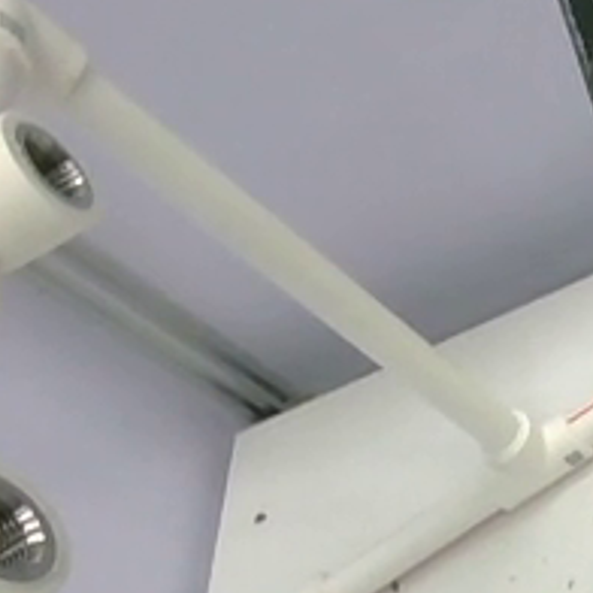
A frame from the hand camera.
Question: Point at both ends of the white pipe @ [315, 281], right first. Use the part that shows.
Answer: [523, 445] and [71, 89]

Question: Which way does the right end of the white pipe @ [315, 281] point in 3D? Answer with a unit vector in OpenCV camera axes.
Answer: (0.66, 0.53, 0.54)

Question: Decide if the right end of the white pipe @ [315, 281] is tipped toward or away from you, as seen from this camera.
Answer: Away

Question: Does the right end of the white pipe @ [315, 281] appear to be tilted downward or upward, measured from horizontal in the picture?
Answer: Down

